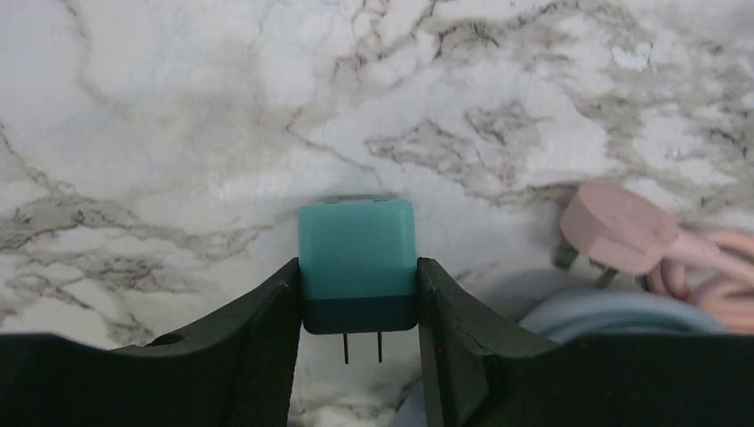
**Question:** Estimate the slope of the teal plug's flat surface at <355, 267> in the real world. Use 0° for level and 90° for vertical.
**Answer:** 7°

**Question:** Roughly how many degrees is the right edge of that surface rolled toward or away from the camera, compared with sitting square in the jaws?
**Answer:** Away by 1°

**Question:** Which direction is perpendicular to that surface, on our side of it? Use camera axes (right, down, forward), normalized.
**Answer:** (0.01, 0.01, -1.00)

